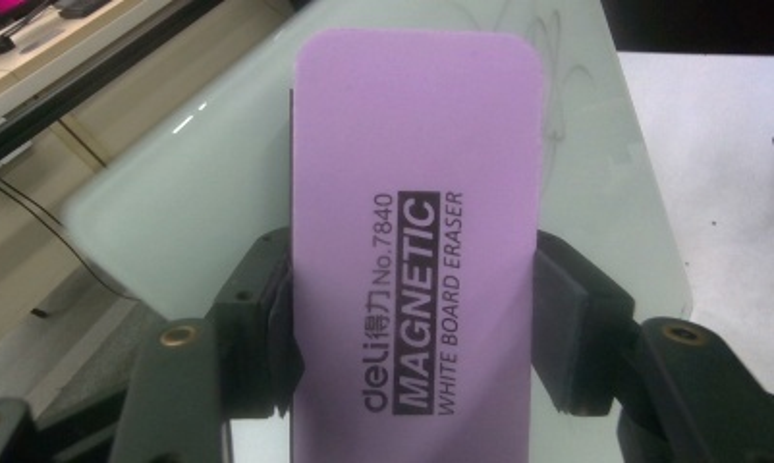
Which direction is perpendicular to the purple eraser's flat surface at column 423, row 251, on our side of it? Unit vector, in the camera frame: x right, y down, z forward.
(0.09, 0.03, -1.00)

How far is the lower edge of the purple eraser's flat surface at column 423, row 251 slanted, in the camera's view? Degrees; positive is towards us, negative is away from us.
-4

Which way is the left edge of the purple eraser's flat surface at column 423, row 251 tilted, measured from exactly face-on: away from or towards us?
towards

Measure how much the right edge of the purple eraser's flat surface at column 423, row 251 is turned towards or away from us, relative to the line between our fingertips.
2 deg away

